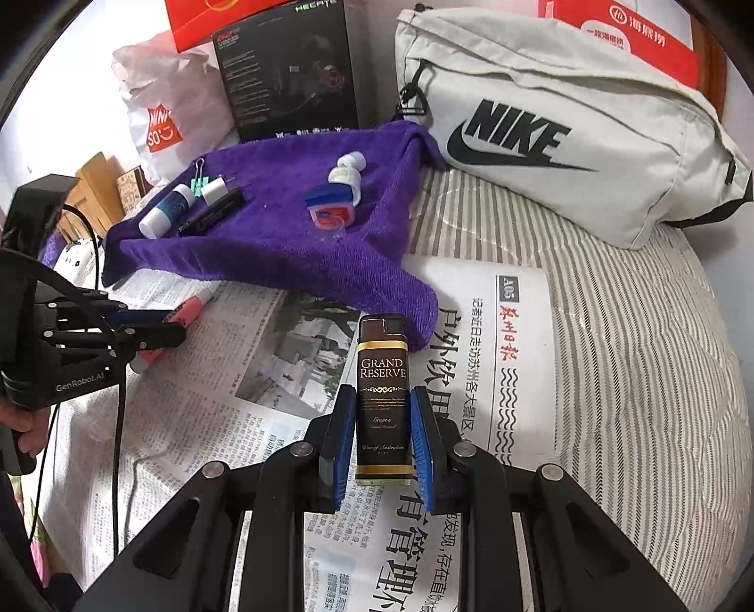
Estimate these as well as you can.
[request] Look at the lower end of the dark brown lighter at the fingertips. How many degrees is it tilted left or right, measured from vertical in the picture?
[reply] 1° right
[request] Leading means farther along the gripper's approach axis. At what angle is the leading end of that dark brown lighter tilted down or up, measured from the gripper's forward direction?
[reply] 45° up
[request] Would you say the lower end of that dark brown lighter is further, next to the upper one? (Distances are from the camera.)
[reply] no
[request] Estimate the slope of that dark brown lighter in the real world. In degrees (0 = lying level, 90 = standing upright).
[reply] 5°
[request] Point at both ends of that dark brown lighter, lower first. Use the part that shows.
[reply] [383, 485] and [382, 314]
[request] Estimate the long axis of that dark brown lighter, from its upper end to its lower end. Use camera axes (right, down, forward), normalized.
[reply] x=0.00, y=0.83, z=-0.55
